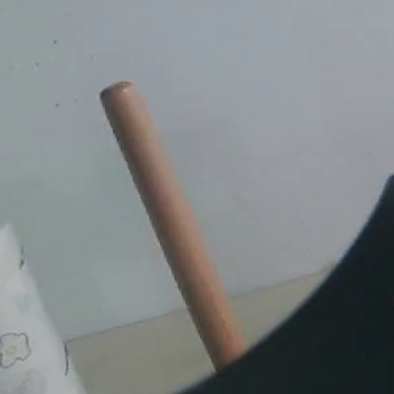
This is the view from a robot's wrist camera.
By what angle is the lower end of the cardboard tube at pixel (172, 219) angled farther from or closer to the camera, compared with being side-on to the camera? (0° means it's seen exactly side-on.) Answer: 20 degrees farther.
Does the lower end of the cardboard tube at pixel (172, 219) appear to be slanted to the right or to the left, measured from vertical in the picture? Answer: Right.
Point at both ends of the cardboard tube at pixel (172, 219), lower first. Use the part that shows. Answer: (232, 361) and (114, 84)
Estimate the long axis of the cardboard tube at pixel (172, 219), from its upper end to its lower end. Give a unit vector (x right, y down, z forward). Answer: x=0.37, y=0.87, z=0.31
